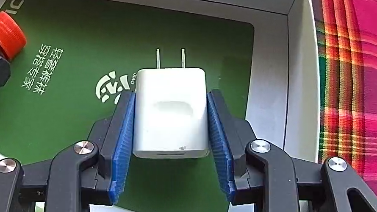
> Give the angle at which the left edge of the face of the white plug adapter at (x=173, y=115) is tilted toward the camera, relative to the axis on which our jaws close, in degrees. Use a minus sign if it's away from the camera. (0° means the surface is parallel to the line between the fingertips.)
-2
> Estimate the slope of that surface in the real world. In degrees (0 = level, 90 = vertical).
0 degrees
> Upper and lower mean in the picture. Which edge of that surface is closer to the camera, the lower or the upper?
Lower
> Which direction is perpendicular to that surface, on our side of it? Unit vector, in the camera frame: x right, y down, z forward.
[0.04, -0.34, -0.94]
